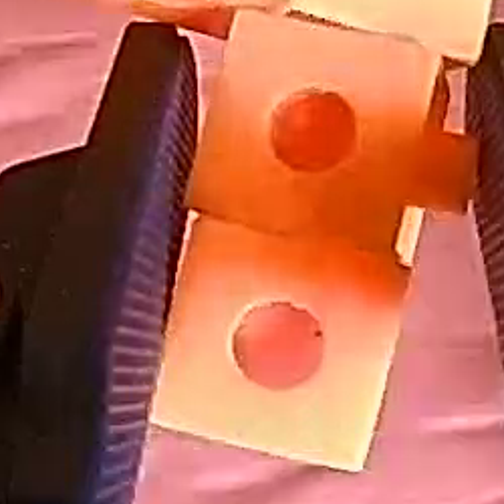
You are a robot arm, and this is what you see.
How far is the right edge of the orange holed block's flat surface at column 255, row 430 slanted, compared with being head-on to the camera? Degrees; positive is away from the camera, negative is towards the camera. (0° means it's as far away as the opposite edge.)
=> 2
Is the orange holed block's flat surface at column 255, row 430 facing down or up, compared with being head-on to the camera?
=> Down
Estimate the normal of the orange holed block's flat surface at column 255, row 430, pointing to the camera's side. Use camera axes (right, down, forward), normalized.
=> (0.04, 0.10, -0.99)
